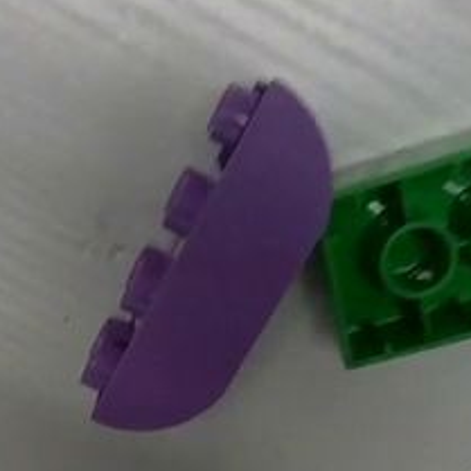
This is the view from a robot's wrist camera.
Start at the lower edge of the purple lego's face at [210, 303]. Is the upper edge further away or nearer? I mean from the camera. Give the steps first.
Normal (right, down, forward): [0.07, 0.20, -0.98]
Result: Nearer
